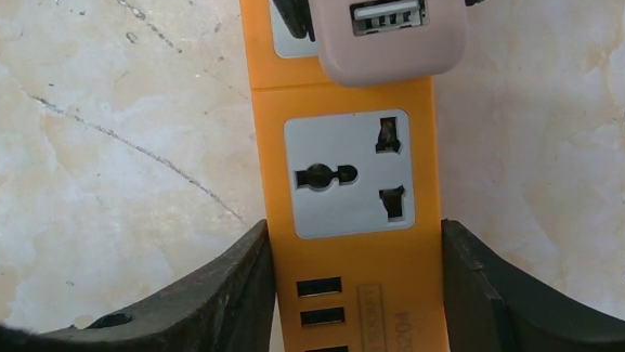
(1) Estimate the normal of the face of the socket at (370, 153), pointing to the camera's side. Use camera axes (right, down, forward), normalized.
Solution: [-0.03, 0.21, -0.98]
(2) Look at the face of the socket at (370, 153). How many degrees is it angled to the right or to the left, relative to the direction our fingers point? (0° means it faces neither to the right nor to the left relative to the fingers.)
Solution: 7 degrees right
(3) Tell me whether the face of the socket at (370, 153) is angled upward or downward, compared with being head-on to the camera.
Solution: Down
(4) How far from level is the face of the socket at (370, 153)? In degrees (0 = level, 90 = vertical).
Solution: 2 degrees
